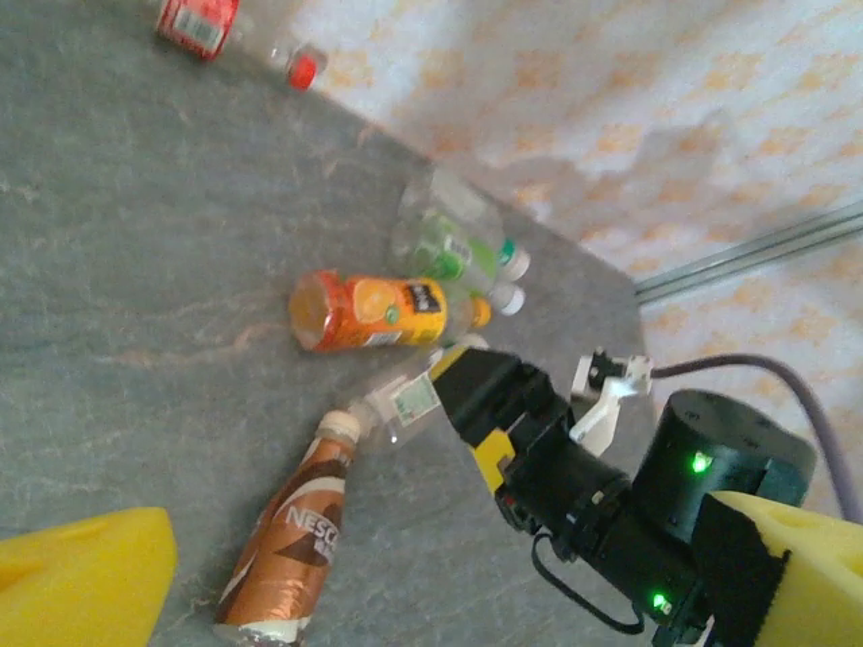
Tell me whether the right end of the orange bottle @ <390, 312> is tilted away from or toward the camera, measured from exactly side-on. Away
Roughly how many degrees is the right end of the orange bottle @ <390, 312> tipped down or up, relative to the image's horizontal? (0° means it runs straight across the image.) 0°
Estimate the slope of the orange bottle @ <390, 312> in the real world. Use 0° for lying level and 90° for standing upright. 0°
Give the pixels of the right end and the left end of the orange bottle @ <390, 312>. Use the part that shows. <490, 312> and <289, 312>
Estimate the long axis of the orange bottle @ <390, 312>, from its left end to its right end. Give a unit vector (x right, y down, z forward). x=0.72, y=-0.01, z=0.70
